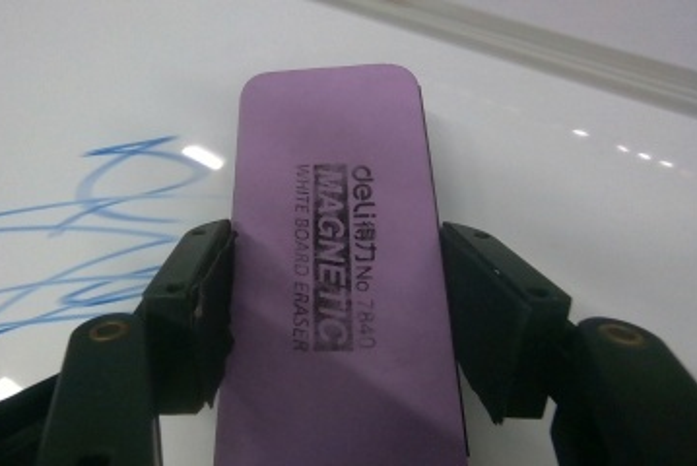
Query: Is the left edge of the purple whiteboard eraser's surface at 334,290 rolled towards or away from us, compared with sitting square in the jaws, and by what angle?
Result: 6 deg away
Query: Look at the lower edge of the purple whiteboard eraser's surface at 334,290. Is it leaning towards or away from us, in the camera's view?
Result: towards
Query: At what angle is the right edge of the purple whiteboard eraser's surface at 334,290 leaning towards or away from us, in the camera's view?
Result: 0 deg
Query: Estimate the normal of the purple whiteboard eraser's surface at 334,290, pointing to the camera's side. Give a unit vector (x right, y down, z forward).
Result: (0.03, -0.30, -0.95)
